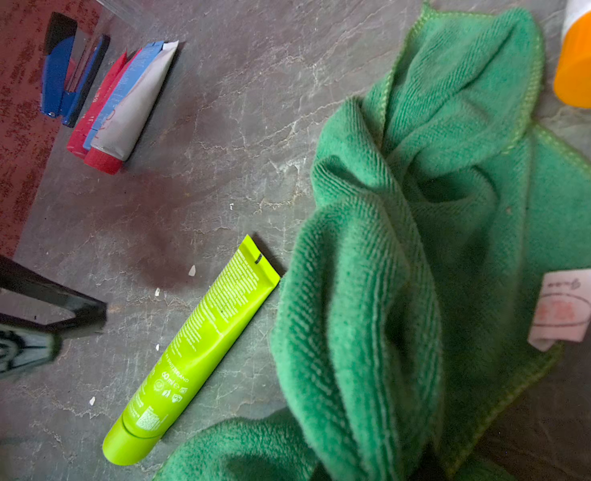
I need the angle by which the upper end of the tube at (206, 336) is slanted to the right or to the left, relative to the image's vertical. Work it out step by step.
Ends: upper (269, 251); lower (112, 463)
Result: right by 36°
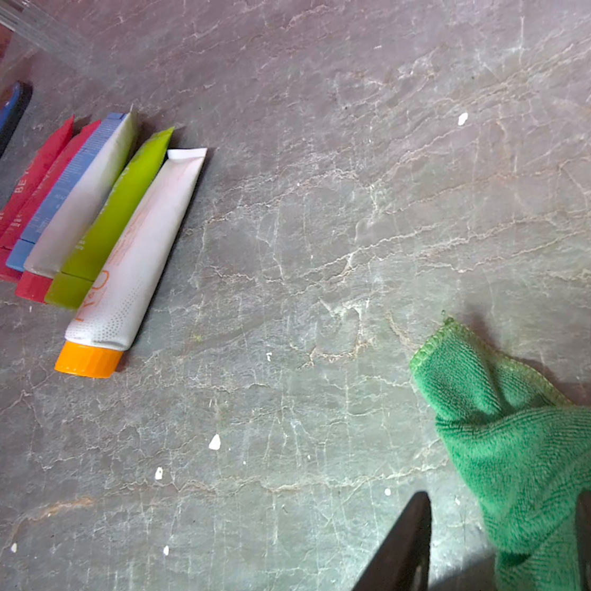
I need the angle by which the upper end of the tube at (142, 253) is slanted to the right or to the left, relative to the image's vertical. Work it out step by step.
Ends: upper (195, 142); lower (82, 376)
Result: right by 26°
